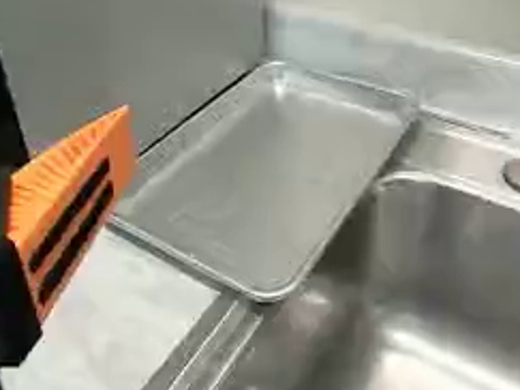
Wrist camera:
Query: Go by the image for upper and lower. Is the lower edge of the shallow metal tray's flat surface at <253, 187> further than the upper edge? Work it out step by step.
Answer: Normal (right, down, forward): (-0.07, -0.74, -0.67)
Result: No.
